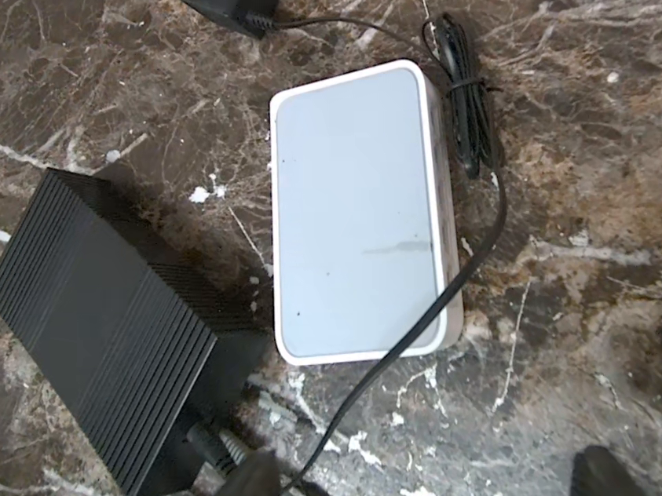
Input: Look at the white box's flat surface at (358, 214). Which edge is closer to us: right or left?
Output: right
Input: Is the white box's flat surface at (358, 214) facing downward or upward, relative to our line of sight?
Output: up
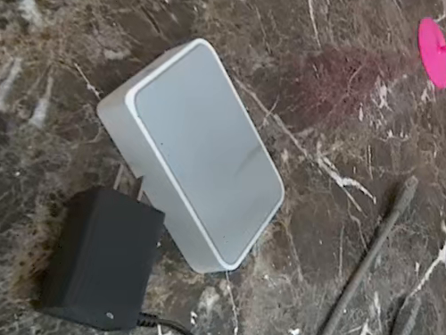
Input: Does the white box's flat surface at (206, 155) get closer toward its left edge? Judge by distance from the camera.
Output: yep
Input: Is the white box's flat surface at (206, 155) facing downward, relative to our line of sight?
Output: nope
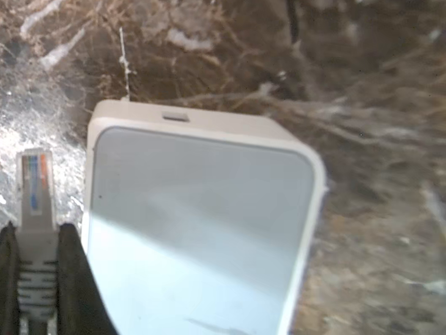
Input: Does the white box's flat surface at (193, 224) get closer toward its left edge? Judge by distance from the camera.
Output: yep
